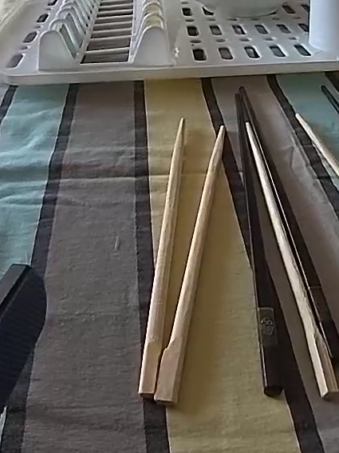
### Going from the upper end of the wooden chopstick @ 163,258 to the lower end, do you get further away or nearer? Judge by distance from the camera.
nearer

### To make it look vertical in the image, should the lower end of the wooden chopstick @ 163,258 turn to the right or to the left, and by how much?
turn it to the right by 7 degrees

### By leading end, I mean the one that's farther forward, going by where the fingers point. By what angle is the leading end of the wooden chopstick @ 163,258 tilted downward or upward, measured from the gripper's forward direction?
upward by 17 degrees

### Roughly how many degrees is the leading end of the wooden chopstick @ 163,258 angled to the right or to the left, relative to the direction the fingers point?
to the right by 1 degree

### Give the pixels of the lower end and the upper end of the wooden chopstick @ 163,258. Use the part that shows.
147,397 and 182,117

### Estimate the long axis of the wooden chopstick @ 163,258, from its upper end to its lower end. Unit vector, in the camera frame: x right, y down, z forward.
x=-0.09, y=0.67, z=-0.73

